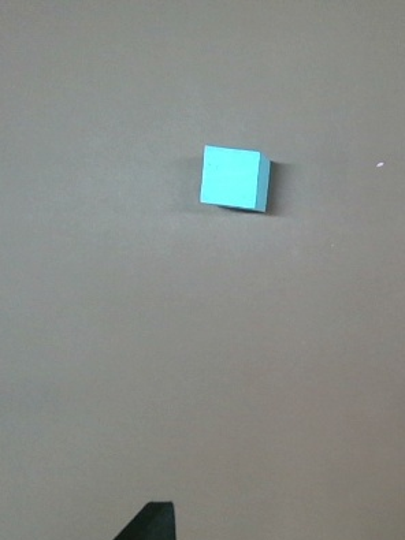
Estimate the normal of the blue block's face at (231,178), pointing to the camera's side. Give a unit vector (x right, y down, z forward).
(-0.30, 0.04, -0.95)
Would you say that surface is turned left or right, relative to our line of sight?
left
